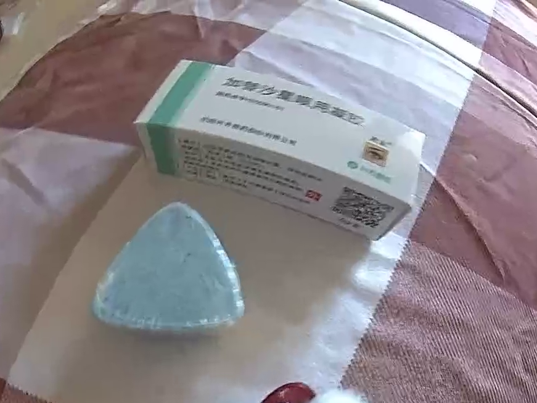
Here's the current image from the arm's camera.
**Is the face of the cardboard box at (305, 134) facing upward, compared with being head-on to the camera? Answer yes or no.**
yes

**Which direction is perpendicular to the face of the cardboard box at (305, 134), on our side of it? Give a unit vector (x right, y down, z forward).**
(0.11, -0.48, -0.87)

